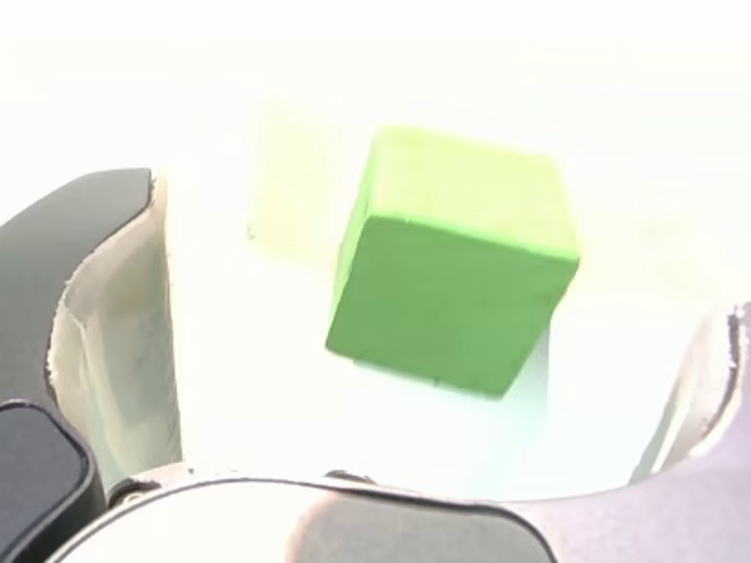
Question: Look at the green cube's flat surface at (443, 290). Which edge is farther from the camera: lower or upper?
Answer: the lower edge

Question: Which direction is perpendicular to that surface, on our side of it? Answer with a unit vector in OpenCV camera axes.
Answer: x=-0.04, y=0.61, z=-0.79

